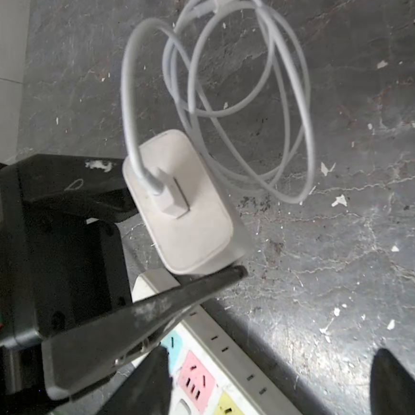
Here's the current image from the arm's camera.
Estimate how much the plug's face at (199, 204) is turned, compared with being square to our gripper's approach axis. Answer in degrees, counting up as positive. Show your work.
Normal (right, down, forward): [-0.28, -0.16, -0.95]
Fingers: [0.16, -0.53, 0.84]
Result: 41
